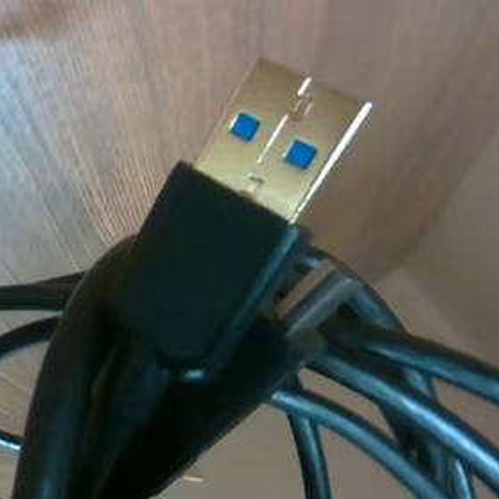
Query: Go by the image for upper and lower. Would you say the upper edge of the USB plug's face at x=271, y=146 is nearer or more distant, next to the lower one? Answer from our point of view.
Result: More distant
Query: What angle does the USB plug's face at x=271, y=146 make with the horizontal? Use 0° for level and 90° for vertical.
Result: 83°
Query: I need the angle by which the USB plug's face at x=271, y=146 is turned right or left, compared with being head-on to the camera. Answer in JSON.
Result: {"direction": "right", "degrees": 4}
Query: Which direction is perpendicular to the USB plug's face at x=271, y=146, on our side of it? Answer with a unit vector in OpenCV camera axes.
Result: [0.05, -0.30, -0.95]
